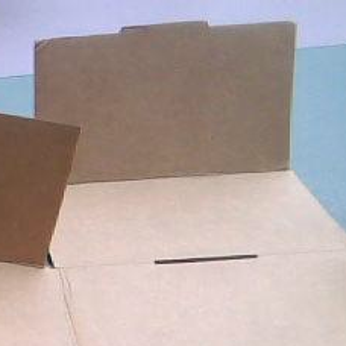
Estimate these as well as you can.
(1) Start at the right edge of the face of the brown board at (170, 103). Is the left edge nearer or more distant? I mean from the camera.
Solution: nearer
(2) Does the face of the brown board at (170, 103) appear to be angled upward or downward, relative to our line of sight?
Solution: downward
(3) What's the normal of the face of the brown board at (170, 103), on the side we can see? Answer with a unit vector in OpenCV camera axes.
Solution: [0.34, 0.30, -0.89]
